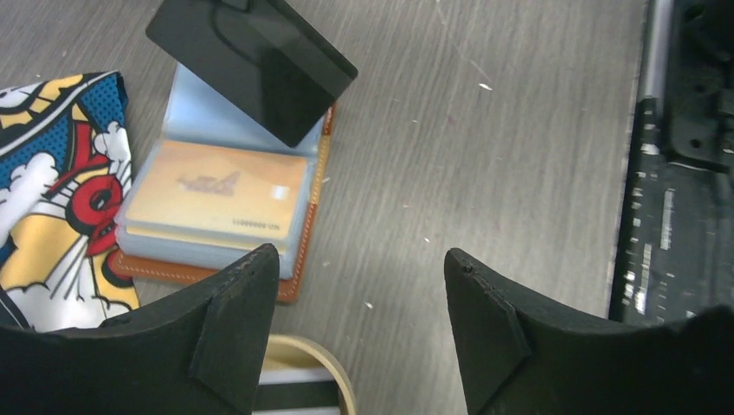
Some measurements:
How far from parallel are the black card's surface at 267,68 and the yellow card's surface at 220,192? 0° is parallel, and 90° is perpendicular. 57 deg.
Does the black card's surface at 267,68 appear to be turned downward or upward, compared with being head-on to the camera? Downward.
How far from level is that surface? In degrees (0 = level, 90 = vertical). 45 deg.
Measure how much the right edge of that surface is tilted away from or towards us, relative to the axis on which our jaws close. 4 deg away from us.
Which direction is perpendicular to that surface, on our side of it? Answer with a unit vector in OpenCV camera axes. x=0.07, y=0.47, z=-0.88
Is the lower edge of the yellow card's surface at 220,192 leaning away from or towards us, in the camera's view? Towards us.
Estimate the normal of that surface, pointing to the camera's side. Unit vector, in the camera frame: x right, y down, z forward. x=0.05, y=-0.49, z=-0.87
